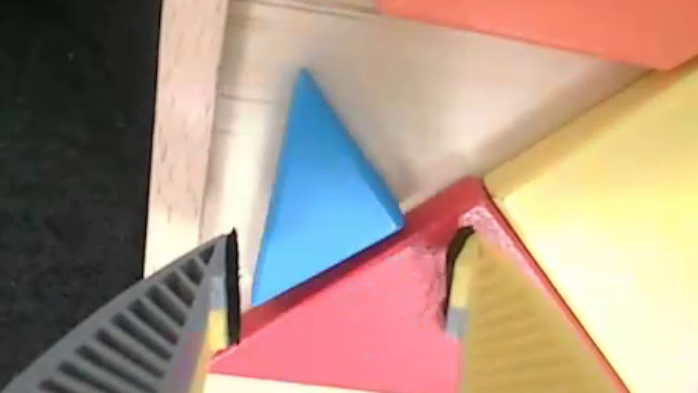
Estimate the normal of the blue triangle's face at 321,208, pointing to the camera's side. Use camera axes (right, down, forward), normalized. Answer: (0.04, 0.46, -0.89)
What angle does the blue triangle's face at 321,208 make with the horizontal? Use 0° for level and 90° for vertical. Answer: 2°
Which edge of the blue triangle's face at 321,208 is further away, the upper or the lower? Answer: the lower edge
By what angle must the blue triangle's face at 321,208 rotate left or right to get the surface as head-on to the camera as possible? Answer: 0°
